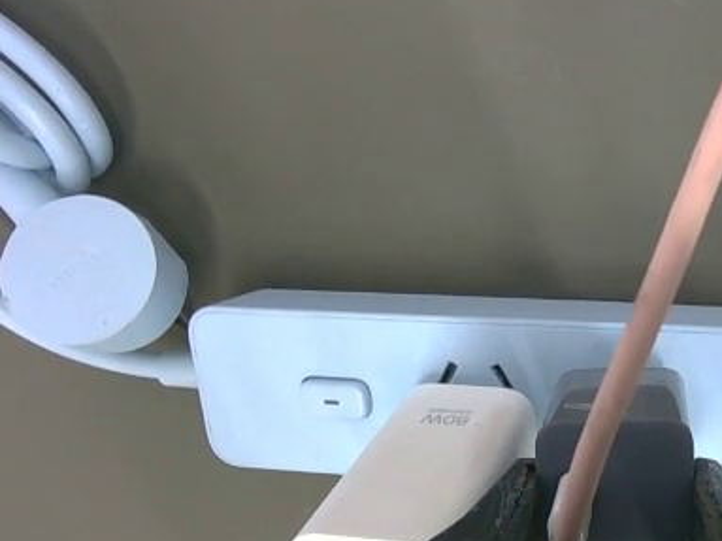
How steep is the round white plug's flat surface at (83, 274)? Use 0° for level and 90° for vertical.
22°
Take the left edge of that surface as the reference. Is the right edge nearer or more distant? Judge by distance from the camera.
Nearer
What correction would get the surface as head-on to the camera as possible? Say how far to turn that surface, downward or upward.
Turn it downward by 8°
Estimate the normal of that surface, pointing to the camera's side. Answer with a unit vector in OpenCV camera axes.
(-0.27, -0.13, -0.95)
